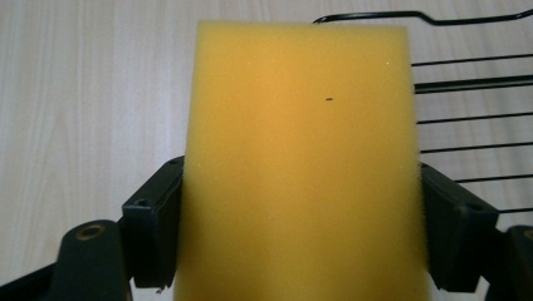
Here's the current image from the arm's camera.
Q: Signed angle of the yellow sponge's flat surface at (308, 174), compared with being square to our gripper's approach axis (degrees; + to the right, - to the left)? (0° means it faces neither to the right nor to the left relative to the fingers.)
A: 0
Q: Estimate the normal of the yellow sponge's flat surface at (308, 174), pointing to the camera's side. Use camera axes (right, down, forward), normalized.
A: x=0.00, y=-0.17, z=-0.99
